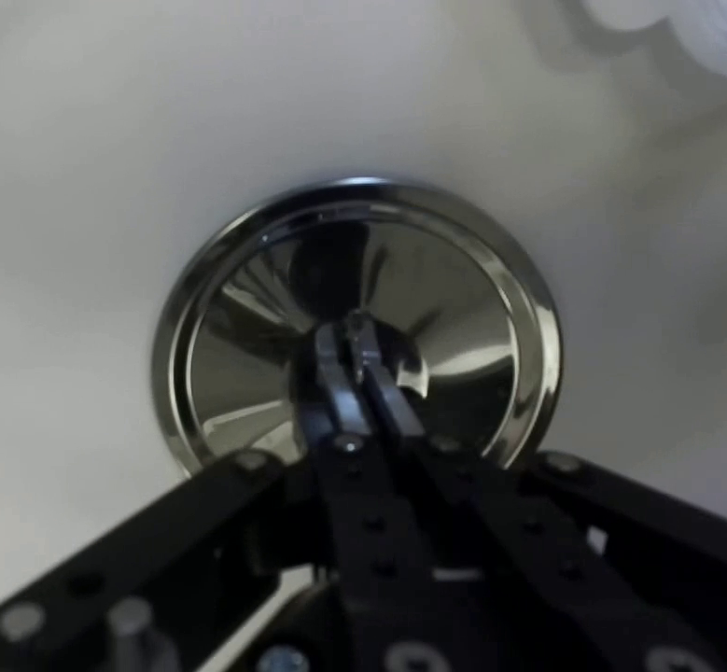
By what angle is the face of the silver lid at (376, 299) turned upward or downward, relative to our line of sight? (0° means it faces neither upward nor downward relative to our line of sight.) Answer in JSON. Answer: {"direction": "down", "degrees": 17}
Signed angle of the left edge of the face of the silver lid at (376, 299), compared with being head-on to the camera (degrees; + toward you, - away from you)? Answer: 8
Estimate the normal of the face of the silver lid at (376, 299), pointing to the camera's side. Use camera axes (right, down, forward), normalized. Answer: (0.11, 0.34, -0.94)
